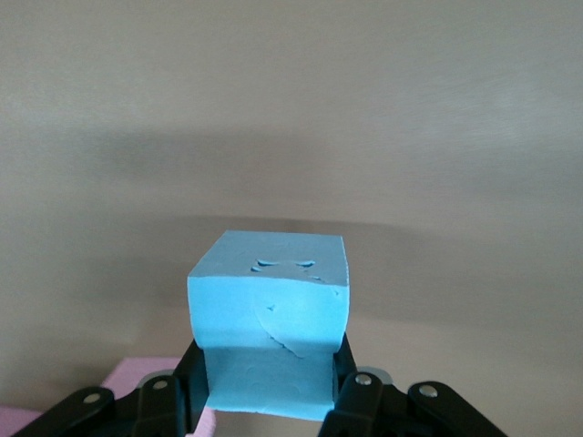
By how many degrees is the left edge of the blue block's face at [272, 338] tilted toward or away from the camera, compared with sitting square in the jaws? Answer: 3 deg away
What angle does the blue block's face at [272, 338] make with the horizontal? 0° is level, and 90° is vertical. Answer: 1 deg
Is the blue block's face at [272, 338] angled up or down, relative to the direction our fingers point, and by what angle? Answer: 6 deg down
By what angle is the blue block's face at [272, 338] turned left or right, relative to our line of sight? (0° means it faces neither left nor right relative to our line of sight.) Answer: 7 deg left
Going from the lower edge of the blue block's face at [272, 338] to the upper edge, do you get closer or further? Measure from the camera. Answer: closer
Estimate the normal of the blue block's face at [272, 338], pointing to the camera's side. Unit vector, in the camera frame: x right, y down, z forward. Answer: [-0.06, 0.22, -0.98]
